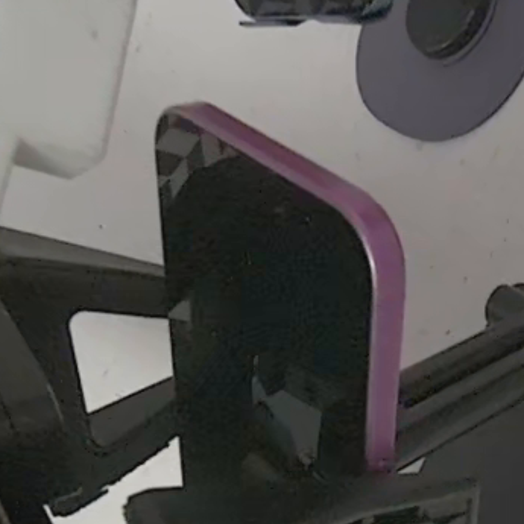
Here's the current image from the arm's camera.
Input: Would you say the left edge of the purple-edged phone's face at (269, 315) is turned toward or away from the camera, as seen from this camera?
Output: Away
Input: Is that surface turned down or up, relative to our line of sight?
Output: Down
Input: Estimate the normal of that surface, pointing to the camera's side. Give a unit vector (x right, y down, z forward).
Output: [-0.78, 0.20, -0.60]
